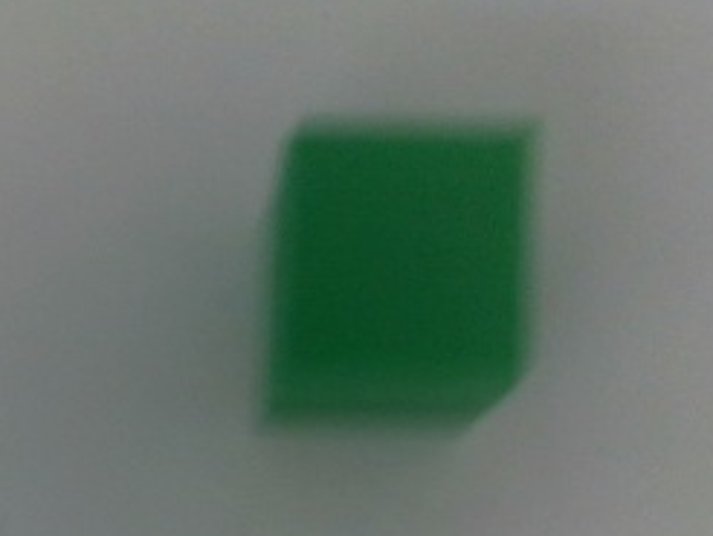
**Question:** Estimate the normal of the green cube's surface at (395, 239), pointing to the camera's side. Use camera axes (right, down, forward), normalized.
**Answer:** x=0.08, y=-0.14, z=-0.99

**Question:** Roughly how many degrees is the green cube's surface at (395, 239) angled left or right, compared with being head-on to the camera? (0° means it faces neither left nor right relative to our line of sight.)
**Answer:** 6° right

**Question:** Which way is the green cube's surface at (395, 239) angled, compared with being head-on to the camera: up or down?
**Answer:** Up

